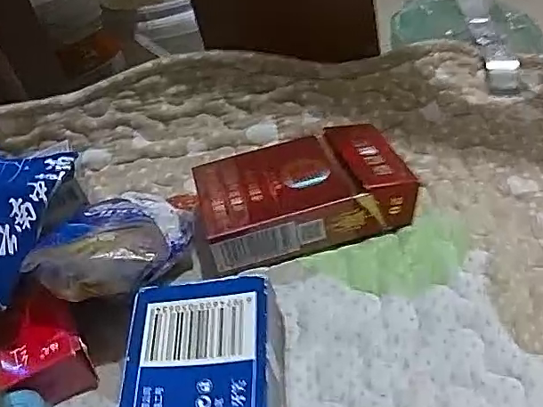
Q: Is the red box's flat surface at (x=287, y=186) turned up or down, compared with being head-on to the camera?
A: up
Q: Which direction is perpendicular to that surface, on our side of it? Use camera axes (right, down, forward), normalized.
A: (-0.18, -0.76, -0.62)
